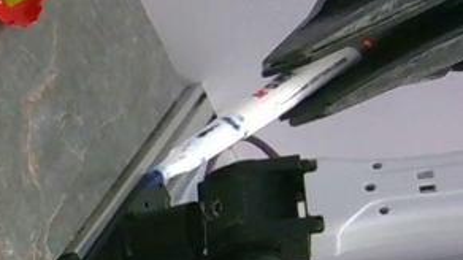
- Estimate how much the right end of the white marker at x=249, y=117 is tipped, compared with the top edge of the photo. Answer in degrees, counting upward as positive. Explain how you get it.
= Ends: right x=355, y=48; left x=158, y=176
Result: 33
